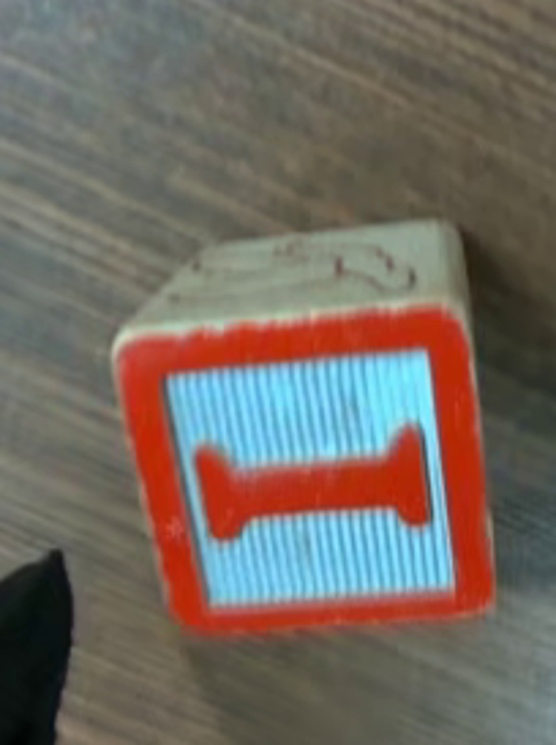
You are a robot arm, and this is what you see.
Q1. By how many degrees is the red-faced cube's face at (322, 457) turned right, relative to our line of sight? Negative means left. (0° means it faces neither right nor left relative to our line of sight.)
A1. -8

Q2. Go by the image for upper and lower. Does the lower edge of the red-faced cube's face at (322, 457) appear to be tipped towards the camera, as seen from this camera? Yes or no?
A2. No.

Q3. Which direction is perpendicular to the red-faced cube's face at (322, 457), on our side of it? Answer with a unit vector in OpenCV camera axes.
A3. x=-0.17, y=0.37, z=-0.91

